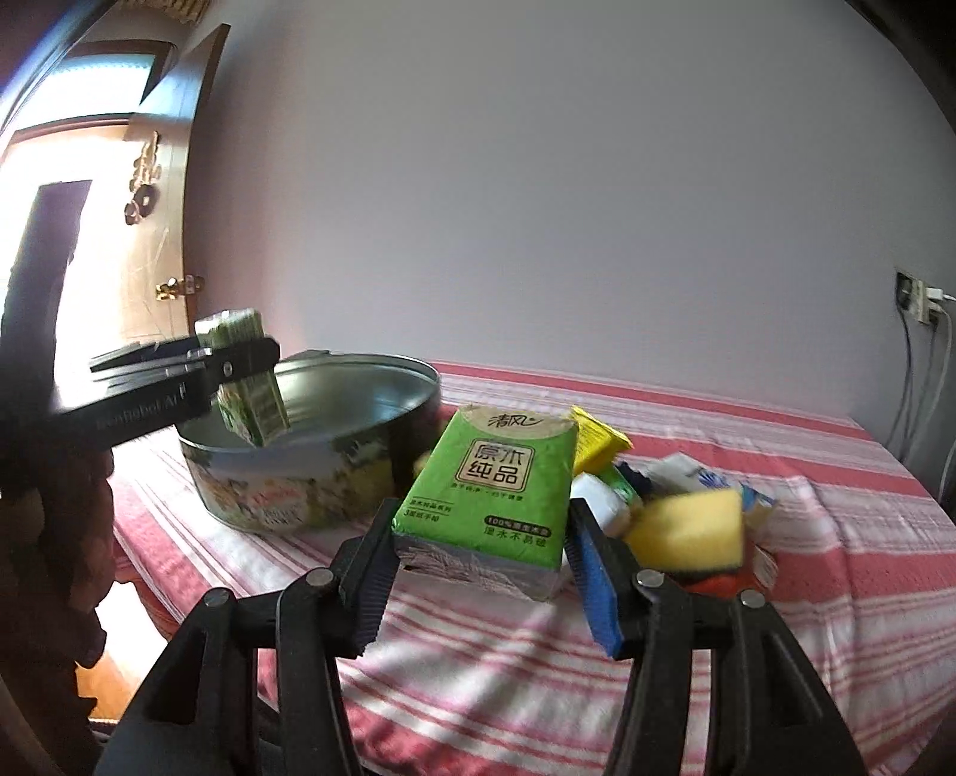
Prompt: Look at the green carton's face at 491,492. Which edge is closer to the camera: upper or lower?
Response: the lower edge

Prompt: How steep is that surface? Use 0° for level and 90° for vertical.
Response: 14°

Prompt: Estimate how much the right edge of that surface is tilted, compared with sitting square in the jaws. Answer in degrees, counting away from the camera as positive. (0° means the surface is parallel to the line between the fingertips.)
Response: 0

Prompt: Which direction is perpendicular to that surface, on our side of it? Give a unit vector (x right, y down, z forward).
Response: [0.00, -0.83, -0.55]

